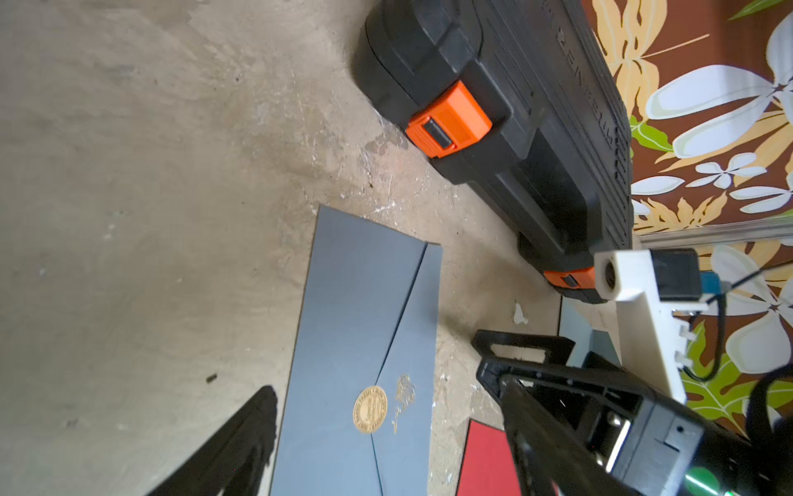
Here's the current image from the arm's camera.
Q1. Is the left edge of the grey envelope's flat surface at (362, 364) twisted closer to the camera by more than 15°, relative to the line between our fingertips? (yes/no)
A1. Yes

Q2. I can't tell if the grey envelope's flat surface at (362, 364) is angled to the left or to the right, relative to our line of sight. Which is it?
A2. To the right

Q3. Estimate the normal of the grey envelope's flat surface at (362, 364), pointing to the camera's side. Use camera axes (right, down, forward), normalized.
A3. x=0.61, y=-0.13, z=-0.78

